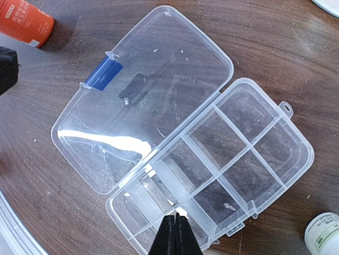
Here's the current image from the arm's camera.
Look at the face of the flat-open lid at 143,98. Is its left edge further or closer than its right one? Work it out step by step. Normal (right, down, forward): [-0.33, -0.08, -0.94]
Result: further
